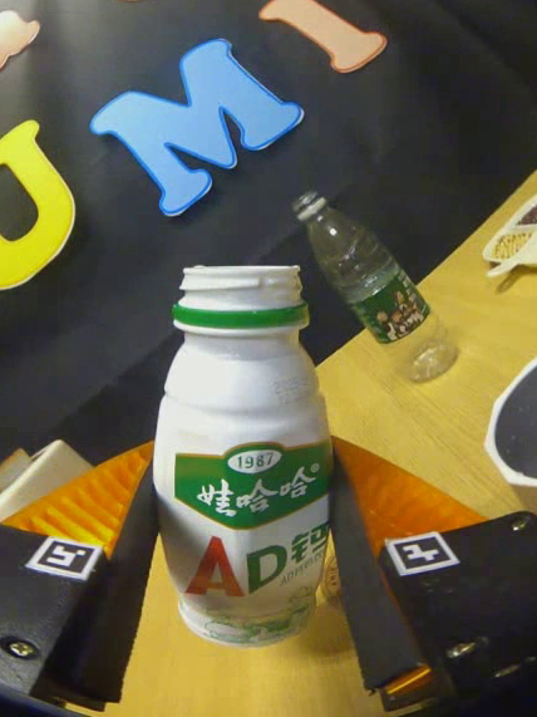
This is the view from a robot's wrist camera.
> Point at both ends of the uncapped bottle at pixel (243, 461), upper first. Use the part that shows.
(234, 265) and (257, 647)
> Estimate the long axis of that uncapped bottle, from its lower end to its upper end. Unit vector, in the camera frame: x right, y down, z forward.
x=-0.04, y=-1.00, z=-0.09
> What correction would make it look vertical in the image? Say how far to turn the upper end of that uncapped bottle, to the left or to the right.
turn it right by 3 deg
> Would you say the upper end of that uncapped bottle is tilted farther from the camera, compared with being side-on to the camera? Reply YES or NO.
NO
